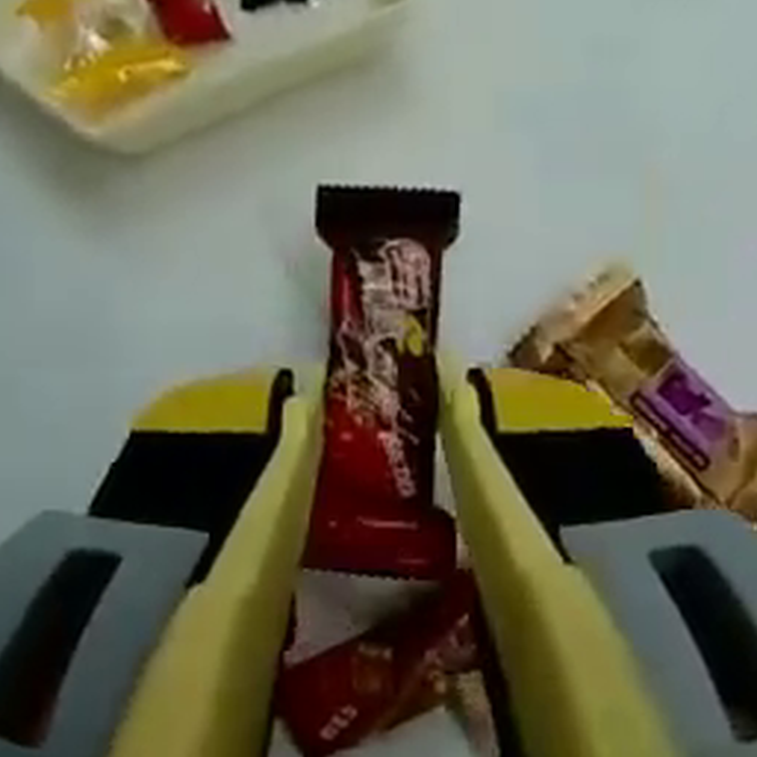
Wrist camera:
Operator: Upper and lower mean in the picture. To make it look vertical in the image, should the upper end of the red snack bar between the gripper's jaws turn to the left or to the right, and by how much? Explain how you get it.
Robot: Ends: upper x=389, y=188; lower x=374, y=576
Result: turn it 2 degrees to the left
